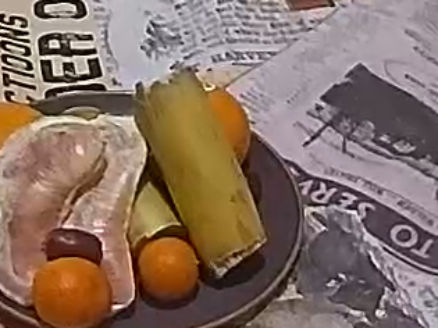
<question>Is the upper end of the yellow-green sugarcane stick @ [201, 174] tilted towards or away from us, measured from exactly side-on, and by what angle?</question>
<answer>0°</answer>
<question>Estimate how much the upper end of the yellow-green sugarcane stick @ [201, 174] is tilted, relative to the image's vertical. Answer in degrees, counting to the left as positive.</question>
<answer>22</answer>
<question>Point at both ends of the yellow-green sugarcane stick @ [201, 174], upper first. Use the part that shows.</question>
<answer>[163, 77] and [240, 269]</answer>
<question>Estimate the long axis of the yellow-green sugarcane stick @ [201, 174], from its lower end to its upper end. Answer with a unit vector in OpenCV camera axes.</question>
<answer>[-0.36, -0.93, 0.00]</answer>
